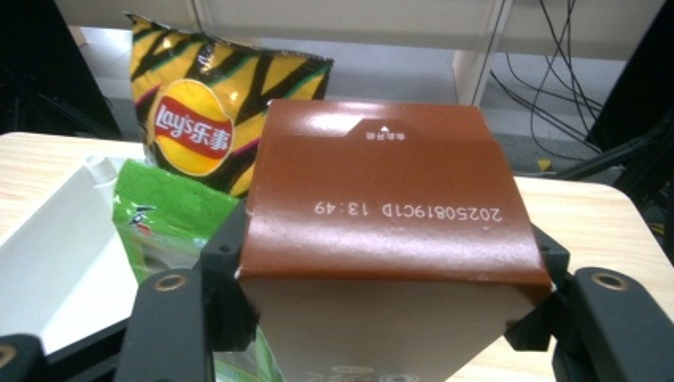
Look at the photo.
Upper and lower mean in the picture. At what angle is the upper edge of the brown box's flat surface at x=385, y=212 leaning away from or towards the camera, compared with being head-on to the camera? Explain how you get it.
Normal (right, down, forward): (0.02, -0.63, -0.78)
Result: Away from the camera by 36 degrees
